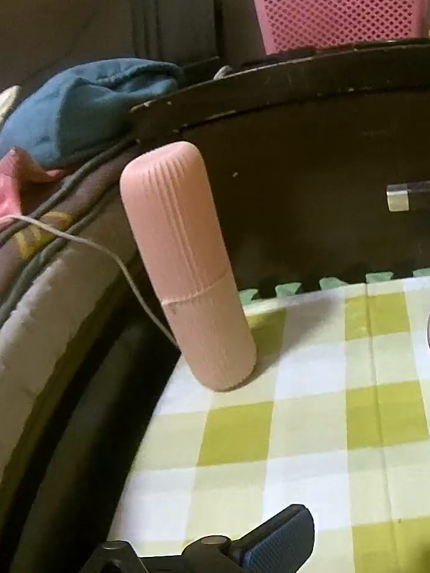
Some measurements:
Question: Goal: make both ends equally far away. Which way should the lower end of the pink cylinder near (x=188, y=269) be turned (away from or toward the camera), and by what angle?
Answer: Turn it 26 deg toward the camera.

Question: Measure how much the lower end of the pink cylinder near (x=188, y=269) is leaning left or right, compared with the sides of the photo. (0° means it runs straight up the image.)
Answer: 20 deg right.

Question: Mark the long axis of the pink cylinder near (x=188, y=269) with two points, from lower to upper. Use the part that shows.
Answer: (x=236, y=385) and (x=151, y=150)

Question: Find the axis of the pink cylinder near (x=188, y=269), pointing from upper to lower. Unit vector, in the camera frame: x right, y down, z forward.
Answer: (0.33, 0.83, 0.45)

